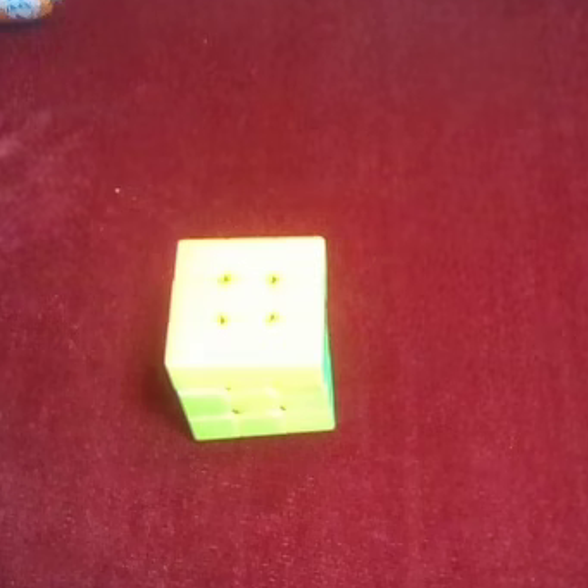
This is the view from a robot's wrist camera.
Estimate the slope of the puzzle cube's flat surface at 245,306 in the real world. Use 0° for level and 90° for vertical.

1°

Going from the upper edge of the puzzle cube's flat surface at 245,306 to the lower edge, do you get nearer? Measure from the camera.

yes

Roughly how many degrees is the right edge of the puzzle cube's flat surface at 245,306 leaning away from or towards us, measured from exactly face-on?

towards us by 9°

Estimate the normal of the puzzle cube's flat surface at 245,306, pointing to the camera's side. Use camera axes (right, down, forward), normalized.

[-0.09, -0.60, -0.80]

